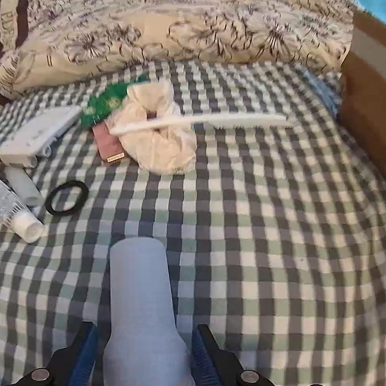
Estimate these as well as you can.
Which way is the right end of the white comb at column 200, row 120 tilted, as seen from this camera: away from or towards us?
Away from us
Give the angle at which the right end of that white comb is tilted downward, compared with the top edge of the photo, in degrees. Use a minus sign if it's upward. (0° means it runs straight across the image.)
-2
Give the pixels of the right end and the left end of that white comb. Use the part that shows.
column 292, row 122 and column 109, row 130
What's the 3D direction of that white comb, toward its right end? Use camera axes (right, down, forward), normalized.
x=0.94, y=-0.15, z=0.31
